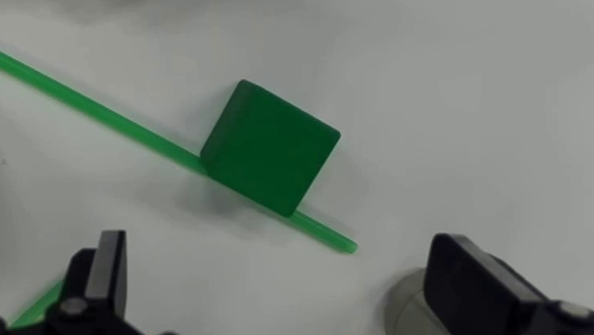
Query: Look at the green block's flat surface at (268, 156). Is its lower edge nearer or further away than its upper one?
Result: Further away.
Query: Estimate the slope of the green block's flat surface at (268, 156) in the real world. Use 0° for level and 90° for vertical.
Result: 3 degrees.
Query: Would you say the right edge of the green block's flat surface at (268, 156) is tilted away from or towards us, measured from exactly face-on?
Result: Away.
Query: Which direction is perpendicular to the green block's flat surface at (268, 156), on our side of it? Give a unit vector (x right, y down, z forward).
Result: (0.21, 0.26, -0.94)
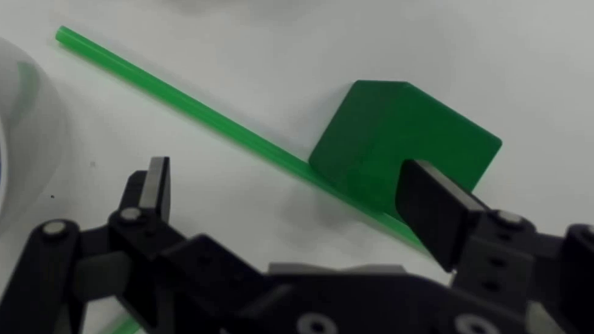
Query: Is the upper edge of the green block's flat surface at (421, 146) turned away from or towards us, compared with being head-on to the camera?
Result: Towards.
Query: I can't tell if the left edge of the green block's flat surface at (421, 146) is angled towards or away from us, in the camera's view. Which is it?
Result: Towards.
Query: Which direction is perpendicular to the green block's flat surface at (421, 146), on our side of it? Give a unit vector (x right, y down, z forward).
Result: (0.21, 0.25, -0.95)
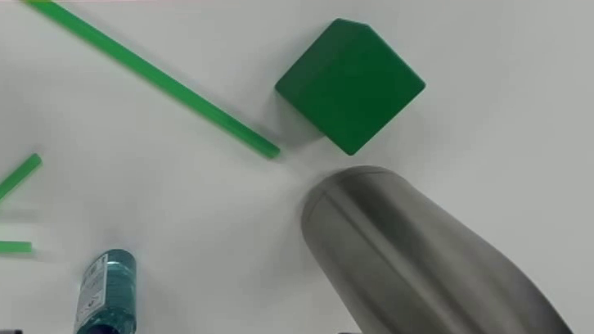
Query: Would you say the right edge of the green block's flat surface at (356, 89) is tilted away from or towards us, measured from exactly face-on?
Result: Away.
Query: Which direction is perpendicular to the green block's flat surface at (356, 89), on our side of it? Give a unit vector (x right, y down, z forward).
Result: (0.20, 0.34, -0.92)
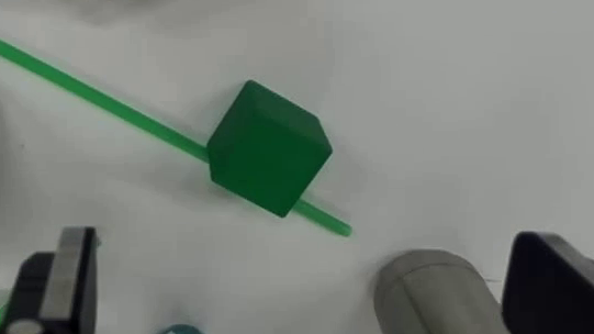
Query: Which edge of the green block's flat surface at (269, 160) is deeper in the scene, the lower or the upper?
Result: Lower.
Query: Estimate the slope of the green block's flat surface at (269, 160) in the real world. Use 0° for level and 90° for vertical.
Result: 2 degrees.
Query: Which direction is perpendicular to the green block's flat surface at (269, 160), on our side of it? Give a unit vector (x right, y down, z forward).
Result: (0.13, 0.46, -0.88)
